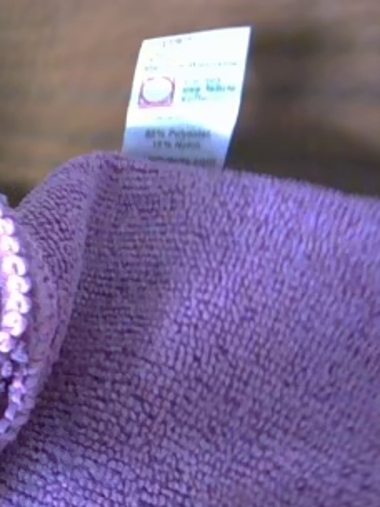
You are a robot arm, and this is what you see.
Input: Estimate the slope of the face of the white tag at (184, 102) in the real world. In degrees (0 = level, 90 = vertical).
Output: 2°
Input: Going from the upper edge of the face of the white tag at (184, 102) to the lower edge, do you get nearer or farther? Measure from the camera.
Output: Nearer
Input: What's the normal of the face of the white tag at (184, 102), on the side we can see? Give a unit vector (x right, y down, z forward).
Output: (-0.08, -0.26, -0.96)
